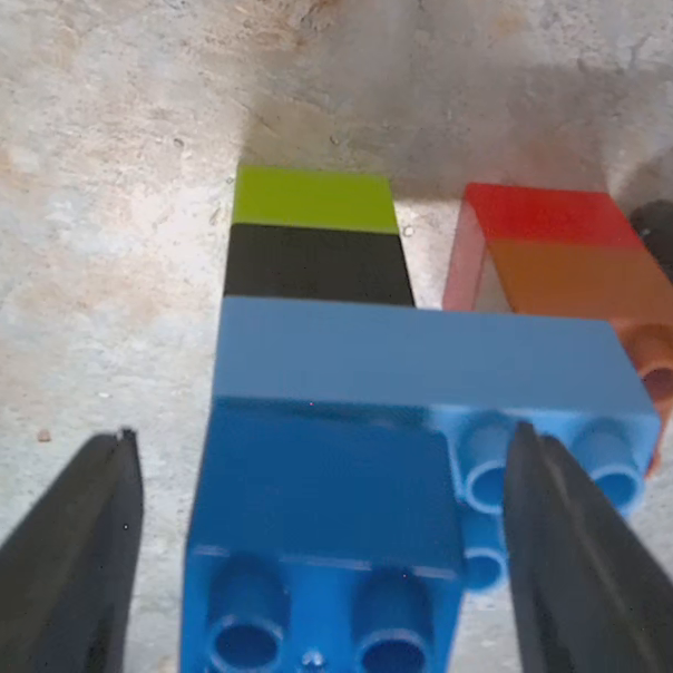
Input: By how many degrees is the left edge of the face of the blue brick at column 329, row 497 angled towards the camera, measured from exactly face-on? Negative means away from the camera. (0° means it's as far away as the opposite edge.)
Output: 6
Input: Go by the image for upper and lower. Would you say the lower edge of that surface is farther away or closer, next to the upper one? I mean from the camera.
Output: Closer.
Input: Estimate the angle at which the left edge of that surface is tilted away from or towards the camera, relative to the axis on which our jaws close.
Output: Towards by 4°.
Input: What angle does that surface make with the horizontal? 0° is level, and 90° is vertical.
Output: 90°.
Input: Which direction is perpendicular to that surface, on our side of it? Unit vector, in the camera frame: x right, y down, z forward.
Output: [0.08, -0.74, -0.66]
